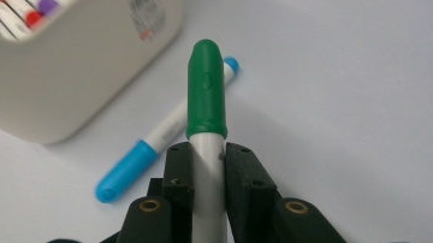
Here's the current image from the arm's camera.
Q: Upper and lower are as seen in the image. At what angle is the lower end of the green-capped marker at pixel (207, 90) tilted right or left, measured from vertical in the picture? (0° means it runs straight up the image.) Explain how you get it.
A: Ends: lower (205, 138); upper (209, 40)
Result: Left by 3°.
